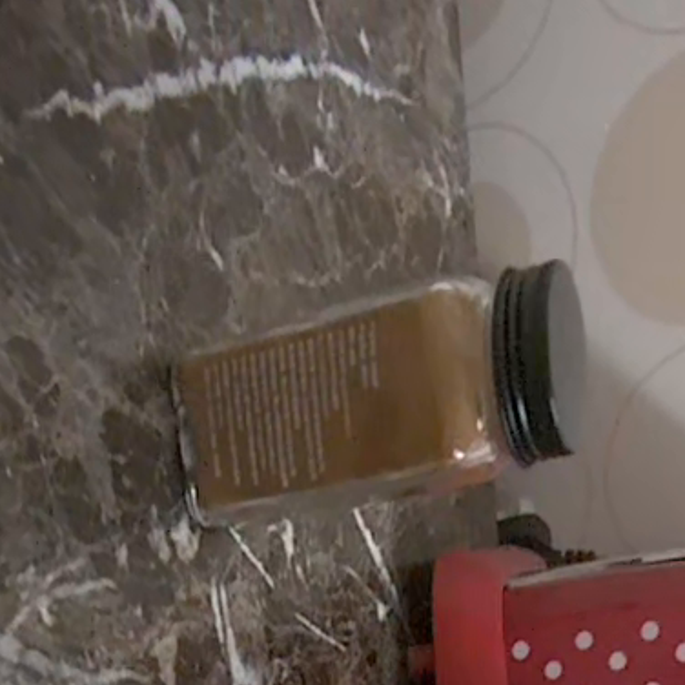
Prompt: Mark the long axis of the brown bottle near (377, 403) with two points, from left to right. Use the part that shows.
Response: (180, 448) and (585, 356)

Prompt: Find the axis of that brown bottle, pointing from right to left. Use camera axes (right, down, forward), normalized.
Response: x=-0.93, y=0.18, z=0.33

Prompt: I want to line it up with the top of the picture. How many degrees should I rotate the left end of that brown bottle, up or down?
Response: Turn it up by 13 degrees

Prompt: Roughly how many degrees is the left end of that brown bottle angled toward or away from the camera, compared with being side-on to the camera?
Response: Away from the camera by 19 degrees

